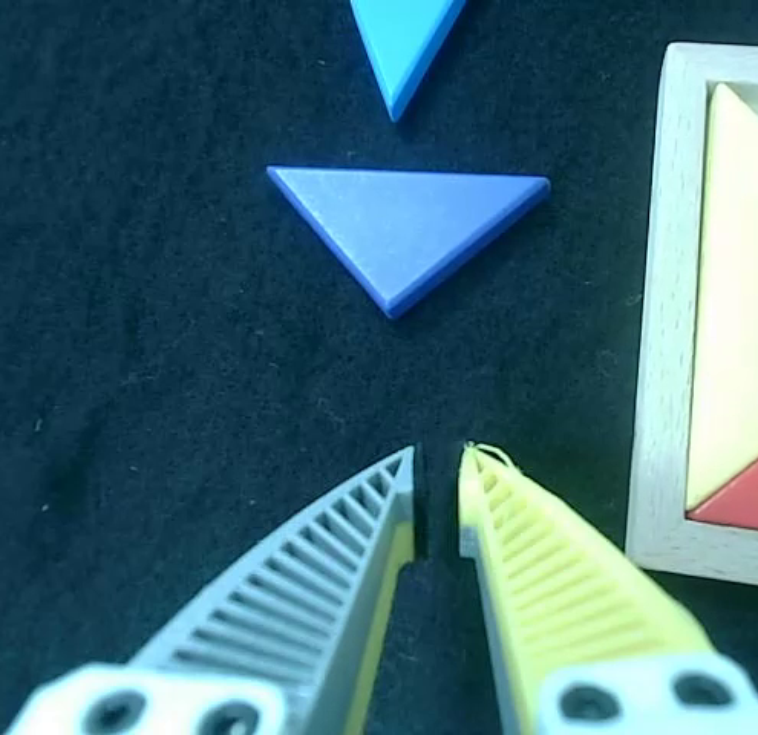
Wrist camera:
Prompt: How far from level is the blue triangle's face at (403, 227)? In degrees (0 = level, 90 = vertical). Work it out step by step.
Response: Normal (right, down, forward): (-0.19, -0.23, -0.95)
Up: (-0.21, -0.24, -0.95)
Result: 1 deg

